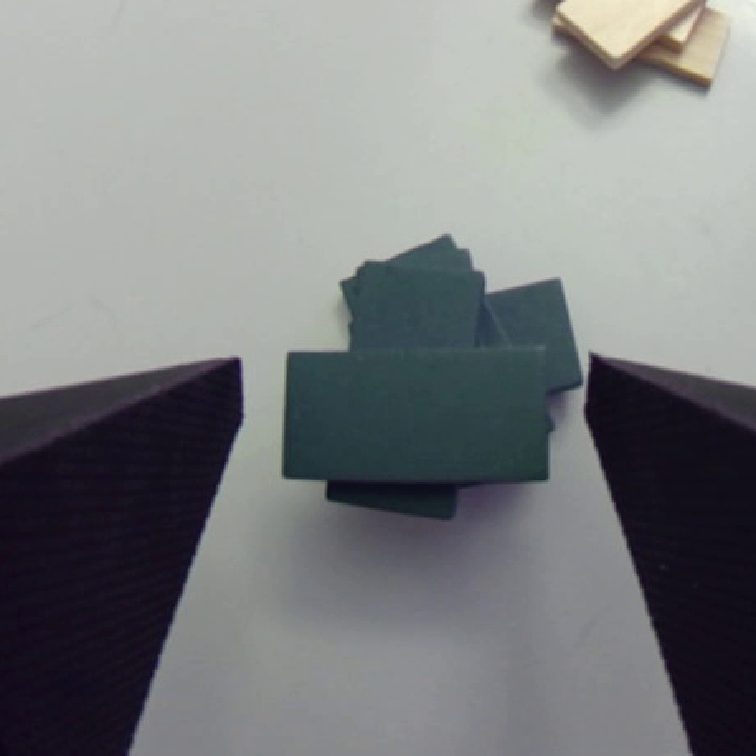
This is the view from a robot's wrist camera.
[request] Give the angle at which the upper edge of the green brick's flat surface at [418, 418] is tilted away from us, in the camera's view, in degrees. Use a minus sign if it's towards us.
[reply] 4
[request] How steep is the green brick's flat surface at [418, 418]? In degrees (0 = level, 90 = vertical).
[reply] 8°
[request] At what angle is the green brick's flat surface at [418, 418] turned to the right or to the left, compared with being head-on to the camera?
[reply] Left by 2°
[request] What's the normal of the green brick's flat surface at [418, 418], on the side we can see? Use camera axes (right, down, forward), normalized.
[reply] (-0.08, -0.12, -0.99)
